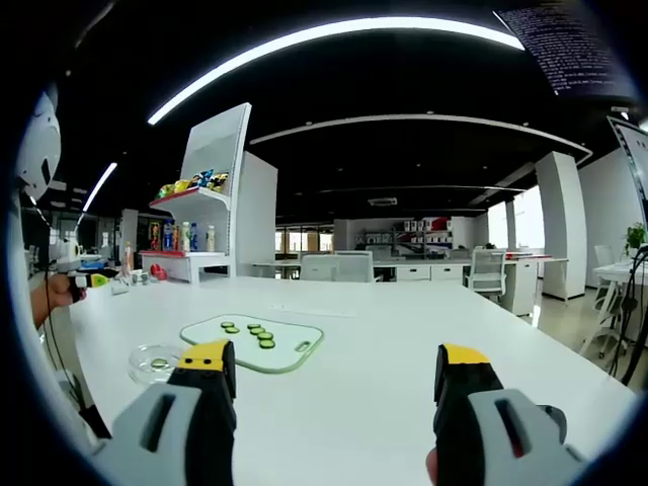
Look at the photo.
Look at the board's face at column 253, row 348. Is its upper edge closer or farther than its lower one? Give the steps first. Normal (right, down, forward): x=0.00, y=-1.00, z=0.03
Result: farther
